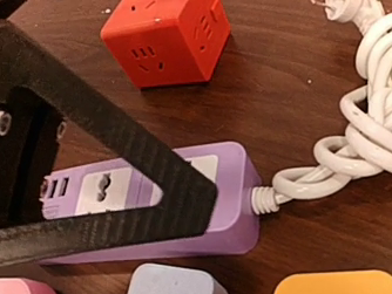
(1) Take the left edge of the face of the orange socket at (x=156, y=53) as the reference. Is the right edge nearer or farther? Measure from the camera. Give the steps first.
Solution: Normal (right, down, forward): [-0.25, 0.82, -0.51]
Result: nearer
